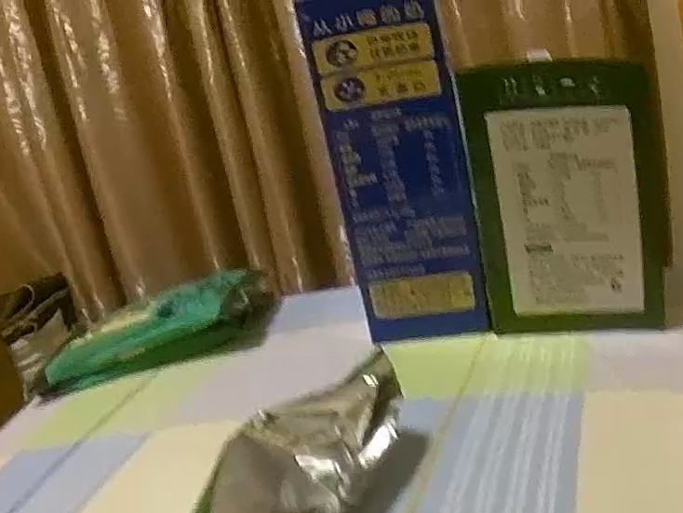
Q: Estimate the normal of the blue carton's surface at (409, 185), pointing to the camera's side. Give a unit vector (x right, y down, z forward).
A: x=-0.21, y=0.24, z=-0.95
